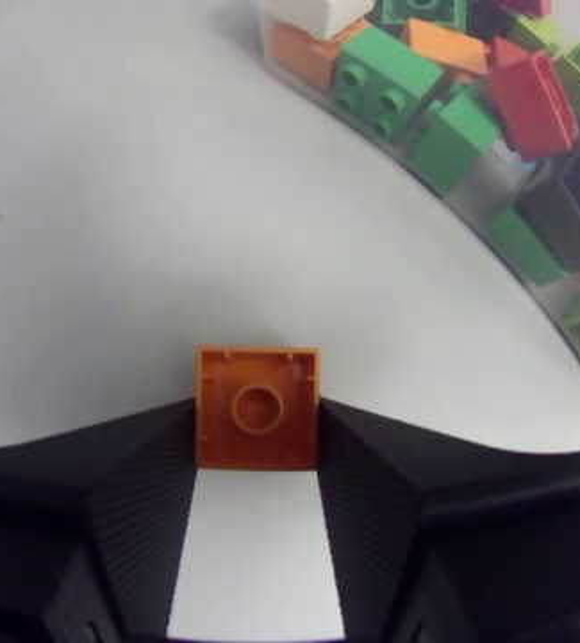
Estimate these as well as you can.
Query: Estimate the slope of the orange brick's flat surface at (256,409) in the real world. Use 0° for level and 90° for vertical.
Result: 5°
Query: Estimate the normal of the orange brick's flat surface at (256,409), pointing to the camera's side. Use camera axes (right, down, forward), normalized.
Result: [0.08, -0.11, -0.99]
